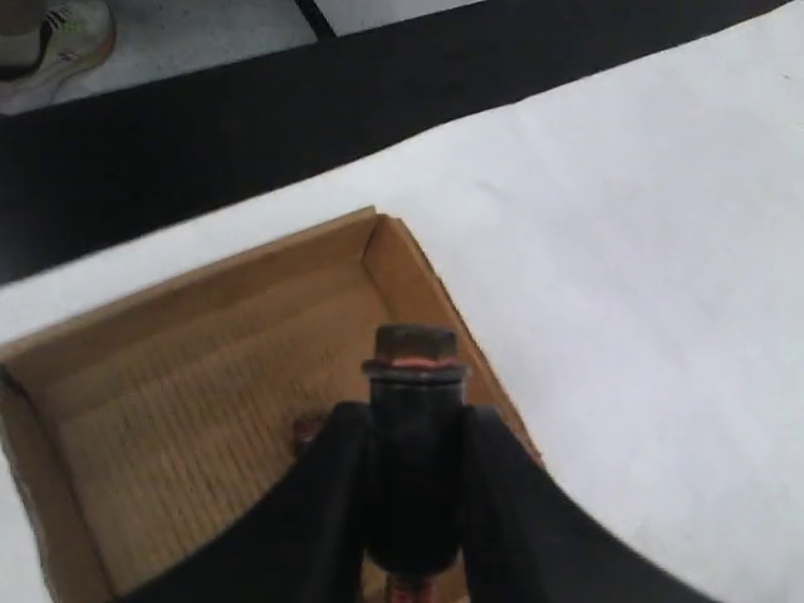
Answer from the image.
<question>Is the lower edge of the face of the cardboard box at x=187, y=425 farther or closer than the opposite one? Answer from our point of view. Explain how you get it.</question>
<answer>Normal (right, down, forward): [0.33, -0.35, -0.88]
Result: closer</answer>
